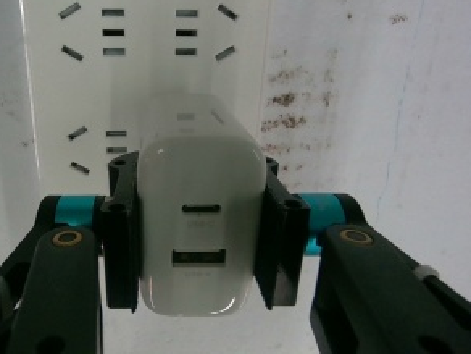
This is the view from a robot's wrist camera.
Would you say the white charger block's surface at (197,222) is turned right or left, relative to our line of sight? right
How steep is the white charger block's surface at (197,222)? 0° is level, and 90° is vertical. 3°
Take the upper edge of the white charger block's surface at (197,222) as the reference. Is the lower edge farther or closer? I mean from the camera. farther
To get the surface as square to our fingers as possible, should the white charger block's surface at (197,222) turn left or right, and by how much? turn it 2° left
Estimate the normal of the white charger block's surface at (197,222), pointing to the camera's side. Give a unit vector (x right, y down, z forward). [0.26, 0.35, -0.90]
